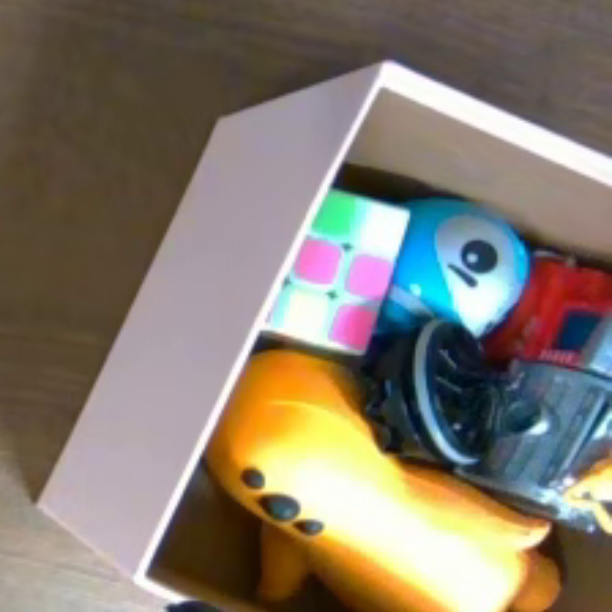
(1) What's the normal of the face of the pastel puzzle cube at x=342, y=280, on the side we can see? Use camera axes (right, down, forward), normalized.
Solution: [0.50, 0.02, -0.87]
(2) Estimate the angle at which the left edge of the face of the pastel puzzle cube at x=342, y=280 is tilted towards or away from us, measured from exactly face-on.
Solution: Towards by 31 deg.
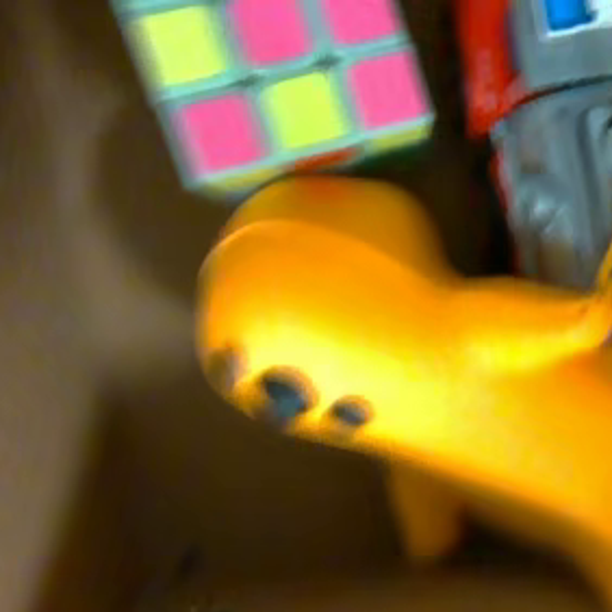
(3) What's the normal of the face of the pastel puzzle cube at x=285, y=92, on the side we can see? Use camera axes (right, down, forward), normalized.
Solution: [-0.16, 0.05, -0.99]
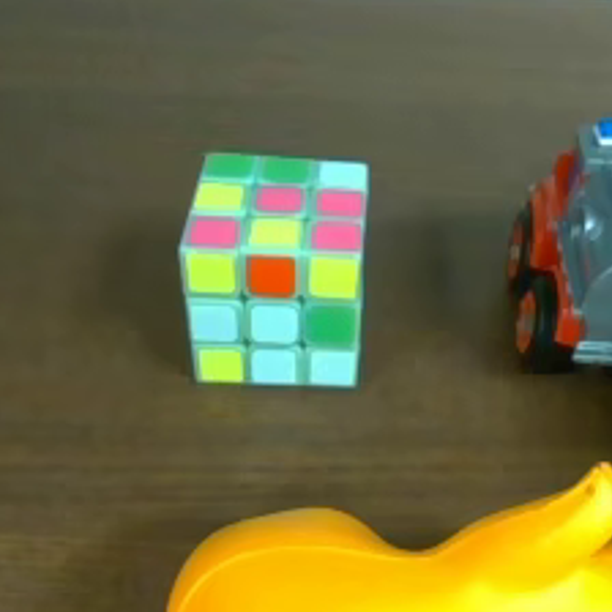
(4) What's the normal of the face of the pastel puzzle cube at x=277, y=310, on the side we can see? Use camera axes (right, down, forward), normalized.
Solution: [-0.05, 0.69, -0.72]
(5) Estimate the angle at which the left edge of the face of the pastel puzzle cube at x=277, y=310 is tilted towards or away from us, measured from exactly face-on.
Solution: Away by 6 deg.
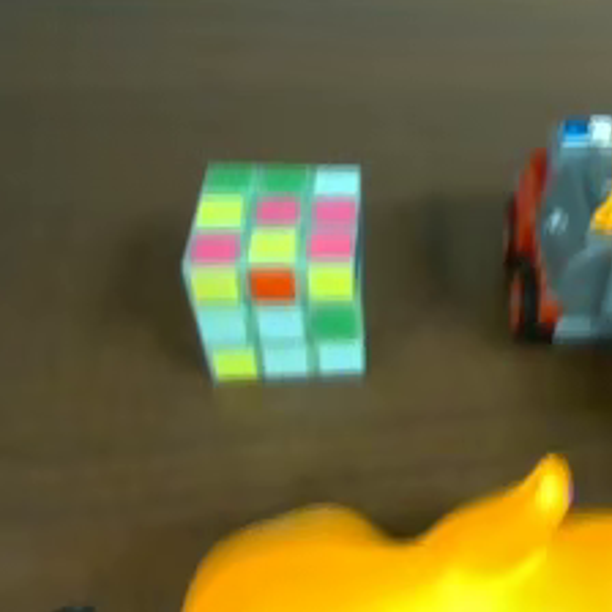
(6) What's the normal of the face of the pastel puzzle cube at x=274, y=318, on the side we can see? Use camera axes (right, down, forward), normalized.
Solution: [-0.06, 0.80, -0.60]
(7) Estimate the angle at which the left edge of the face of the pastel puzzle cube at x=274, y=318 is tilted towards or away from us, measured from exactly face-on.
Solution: Away by 7 deg.
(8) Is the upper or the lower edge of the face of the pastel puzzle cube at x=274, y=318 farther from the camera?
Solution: Lower.
